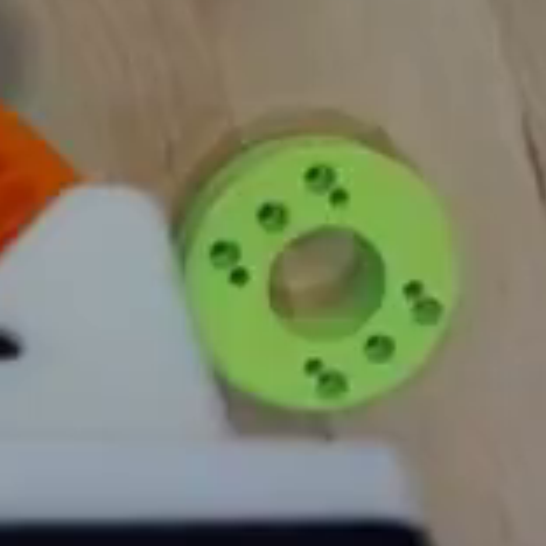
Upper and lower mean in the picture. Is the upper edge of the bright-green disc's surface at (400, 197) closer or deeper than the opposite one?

Closer

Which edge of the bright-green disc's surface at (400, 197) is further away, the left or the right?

Right

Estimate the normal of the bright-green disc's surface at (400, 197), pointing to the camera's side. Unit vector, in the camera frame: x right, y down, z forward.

[0.34, 0.34, -0.88]

